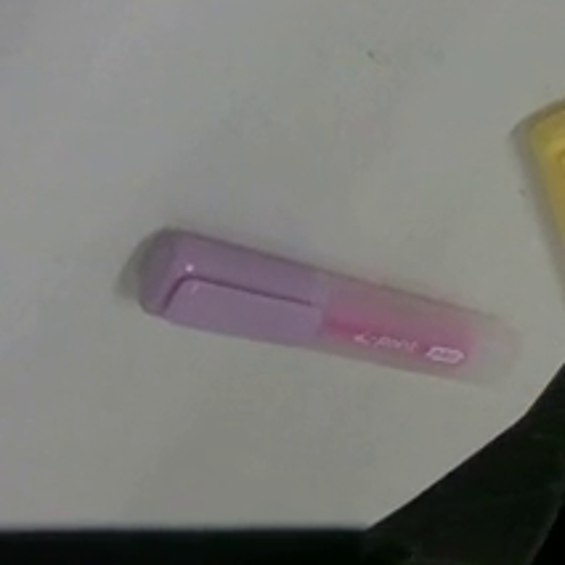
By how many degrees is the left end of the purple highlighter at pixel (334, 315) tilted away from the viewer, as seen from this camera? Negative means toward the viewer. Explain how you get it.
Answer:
Ends: left (140, 268); right (512, 358)
Axis, right to left (right, down, forward): [-0.85, -0.24, -0.47]
Result: -32
